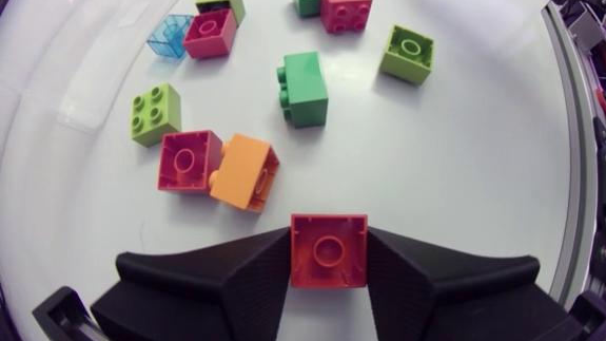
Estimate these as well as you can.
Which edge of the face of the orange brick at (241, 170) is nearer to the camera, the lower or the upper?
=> Lower
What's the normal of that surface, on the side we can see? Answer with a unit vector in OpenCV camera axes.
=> x=-0.04, y=-0.25, z=-0.97
